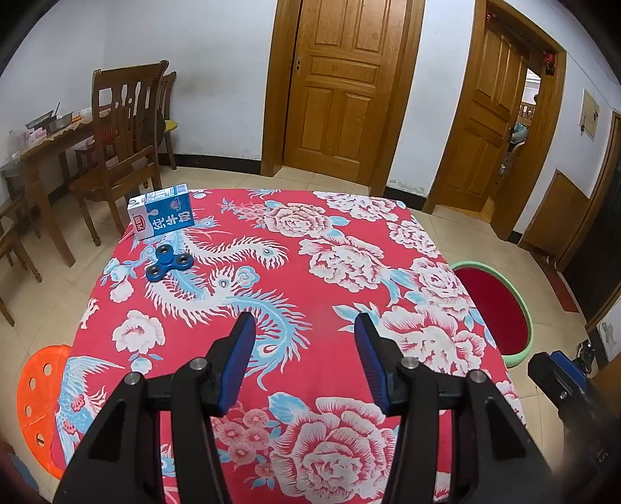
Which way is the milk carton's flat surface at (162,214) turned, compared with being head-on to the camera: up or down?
Down.
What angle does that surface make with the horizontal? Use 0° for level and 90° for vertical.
89 deg.
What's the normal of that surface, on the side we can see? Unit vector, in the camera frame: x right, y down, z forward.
(0.52, 0.59, -0.62)
